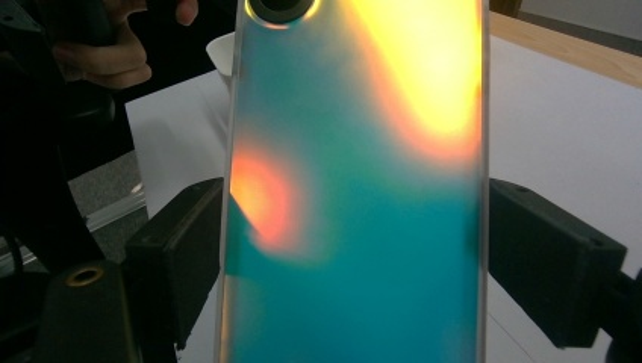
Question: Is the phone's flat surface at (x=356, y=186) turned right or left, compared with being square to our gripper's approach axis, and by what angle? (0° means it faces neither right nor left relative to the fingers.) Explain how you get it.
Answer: Normal (right, down, forward): [-0.01, -0.07, -1.00]
Fingers: [-0.01, -0.31, 0.95]
Result: 1 degree left.

